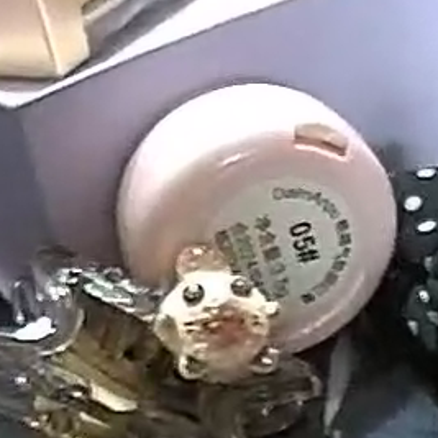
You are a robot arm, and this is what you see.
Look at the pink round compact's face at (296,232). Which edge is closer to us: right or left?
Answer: left
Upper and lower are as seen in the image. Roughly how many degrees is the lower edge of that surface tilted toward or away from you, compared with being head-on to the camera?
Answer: away by 26°
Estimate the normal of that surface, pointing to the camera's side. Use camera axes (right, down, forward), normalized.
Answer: x=0.31, y=0.39, z=-0.87
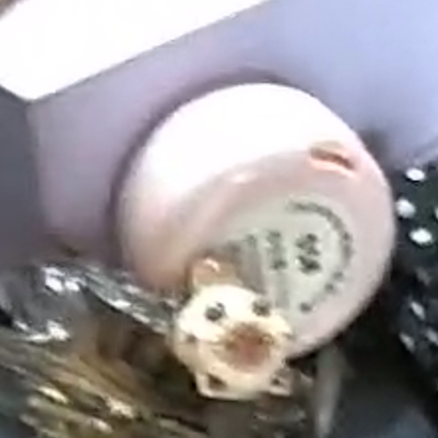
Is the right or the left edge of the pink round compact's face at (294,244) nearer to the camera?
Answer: left
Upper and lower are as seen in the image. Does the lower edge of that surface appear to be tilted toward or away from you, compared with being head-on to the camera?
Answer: away
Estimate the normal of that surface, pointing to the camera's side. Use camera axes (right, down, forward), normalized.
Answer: x=0.40, y=0.50, z=-0.77
